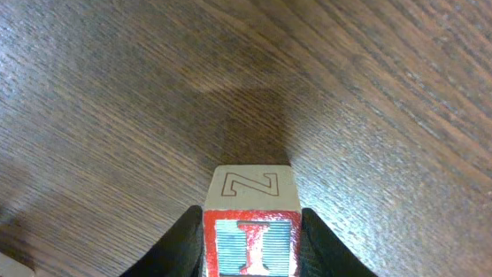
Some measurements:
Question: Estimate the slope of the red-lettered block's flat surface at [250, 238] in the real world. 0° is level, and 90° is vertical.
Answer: 4°

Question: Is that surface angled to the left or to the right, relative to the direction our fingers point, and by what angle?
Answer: left by 3°

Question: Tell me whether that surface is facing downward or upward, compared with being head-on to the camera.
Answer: down

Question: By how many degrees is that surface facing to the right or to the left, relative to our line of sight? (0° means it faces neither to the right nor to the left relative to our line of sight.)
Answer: left by 4°

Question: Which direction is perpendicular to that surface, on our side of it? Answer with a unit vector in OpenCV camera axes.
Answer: [-0.07, 0.29, -0.96]

